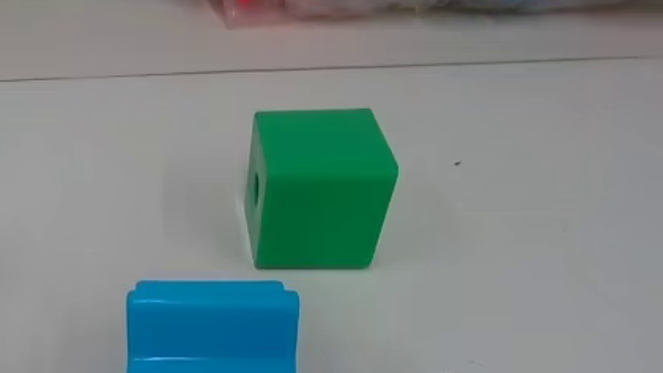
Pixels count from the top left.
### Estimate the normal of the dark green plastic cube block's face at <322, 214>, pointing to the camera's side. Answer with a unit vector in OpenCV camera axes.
x=0.20, y=0.53, z=-0.83

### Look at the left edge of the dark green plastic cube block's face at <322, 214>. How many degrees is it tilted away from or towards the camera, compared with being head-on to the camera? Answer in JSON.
{"direction": "towards", "degrees": 13}

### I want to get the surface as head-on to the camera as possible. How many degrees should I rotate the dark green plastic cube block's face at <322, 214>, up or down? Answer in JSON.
{"turn": "up", "degrees": 35}

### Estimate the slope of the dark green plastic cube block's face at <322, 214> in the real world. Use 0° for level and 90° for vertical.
89 degrees.

